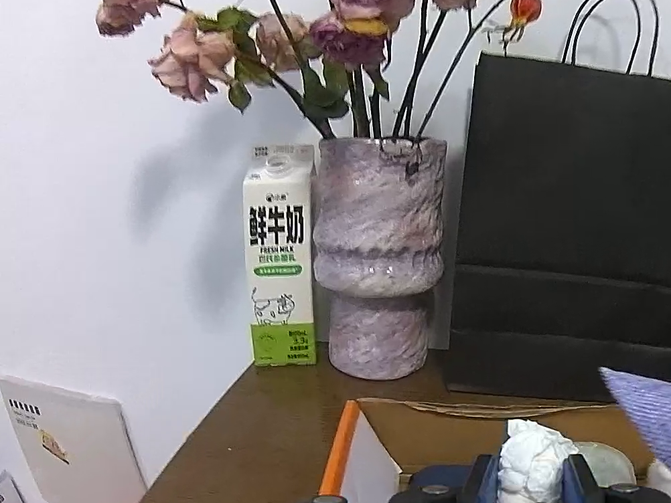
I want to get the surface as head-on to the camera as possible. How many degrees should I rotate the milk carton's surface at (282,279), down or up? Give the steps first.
Normal (right, down, forward): (-0.06, 0.22, -0.97)
Result: Turn it up by 16 degrees
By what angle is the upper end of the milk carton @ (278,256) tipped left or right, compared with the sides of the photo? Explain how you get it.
Ends: upper (279,145); lower (286,367)
Result: Left by 2 degrees
